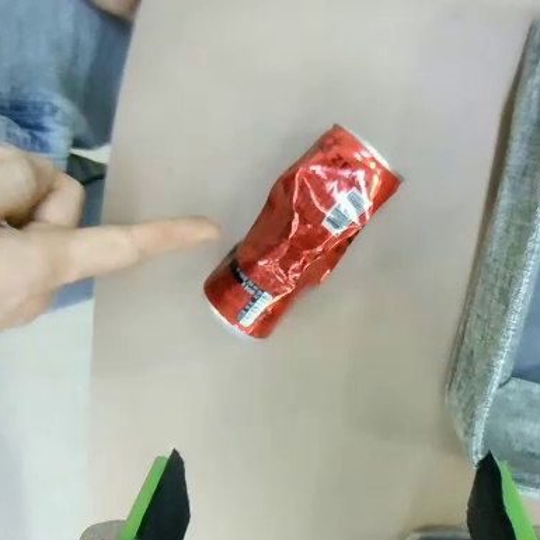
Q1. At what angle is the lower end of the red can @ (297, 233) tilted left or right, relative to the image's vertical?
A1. 38° left

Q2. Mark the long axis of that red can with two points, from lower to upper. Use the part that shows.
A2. (228, 323) and (368, 145)

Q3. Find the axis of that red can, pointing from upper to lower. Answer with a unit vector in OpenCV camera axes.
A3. x=-0.60, y=0.77, z=0.20

